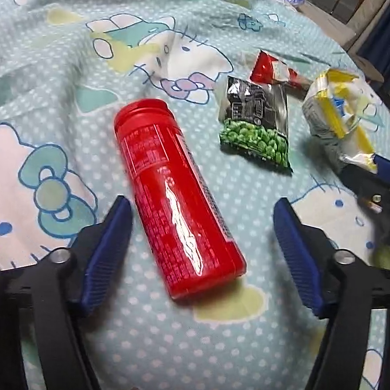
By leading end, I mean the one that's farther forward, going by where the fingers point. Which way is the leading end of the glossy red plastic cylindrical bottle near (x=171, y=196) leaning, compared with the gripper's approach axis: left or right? left
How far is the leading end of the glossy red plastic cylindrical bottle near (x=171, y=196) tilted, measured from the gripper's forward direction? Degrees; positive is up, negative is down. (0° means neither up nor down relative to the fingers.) 38
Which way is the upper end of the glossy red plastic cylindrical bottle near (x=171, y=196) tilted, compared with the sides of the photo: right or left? left
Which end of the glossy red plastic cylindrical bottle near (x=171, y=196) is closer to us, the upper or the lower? the lower end
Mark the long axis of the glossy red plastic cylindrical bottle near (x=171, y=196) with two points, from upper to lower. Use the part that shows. (x=138, y=100) and (x=208, y=289)
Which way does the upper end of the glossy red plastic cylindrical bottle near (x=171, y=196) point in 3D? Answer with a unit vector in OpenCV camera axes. x=-0.35, y=-0.85, z=0.38
